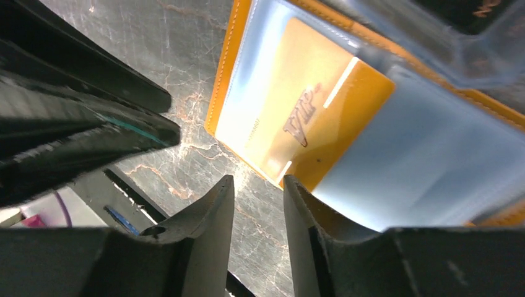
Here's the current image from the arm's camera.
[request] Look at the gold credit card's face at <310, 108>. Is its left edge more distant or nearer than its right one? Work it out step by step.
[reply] Normal (right, down, forward): (-0.58, 0.40, -0.71)
Result: More distant.
